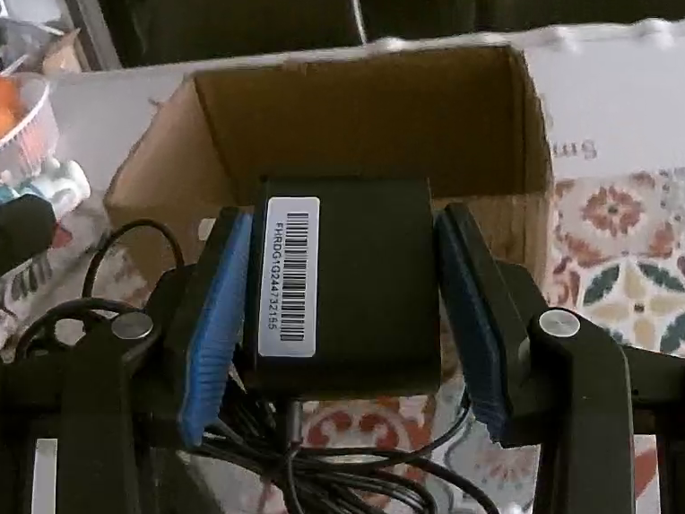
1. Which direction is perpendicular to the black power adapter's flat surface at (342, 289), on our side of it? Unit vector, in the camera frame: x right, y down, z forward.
[-0.03, -0.33, -0.94]
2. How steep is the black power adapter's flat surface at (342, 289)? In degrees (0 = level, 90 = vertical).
25 degrees
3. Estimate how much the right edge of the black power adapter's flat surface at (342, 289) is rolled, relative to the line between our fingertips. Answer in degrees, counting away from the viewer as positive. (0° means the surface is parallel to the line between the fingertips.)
-2
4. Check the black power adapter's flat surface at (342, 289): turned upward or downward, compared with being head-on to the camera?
upward
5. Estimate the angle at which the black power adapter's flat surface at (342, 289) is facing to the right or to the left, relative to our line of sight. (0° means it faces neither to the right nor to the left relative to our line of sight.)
2 degrees to the left
